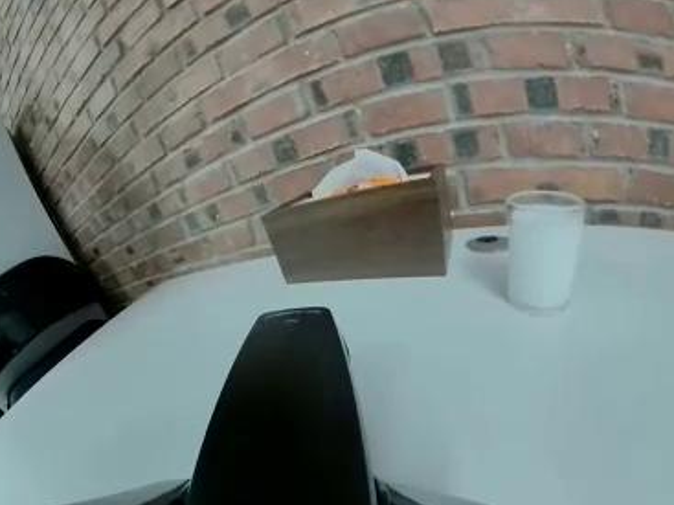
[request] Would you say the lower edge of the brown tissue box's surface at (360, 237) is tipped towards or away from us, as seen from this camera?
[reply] away from us
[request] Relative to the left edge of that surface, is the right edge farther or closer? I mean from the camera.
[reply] closer
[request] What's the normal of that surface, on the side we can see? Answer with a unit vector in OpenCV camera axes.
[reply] x=-0.36, y=0.37, z=-0.86
